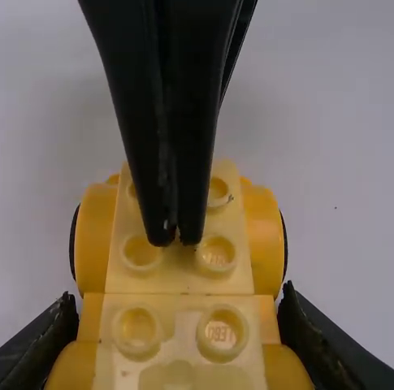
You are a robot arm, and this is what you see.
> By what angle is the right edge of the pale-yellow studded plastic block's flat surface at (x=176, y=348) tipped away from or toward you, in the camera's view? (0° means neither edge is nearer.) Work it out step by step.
Normal (right, down, forward): (0.06, -0.56, -0.83)
Result: Away from me by 1 deg.
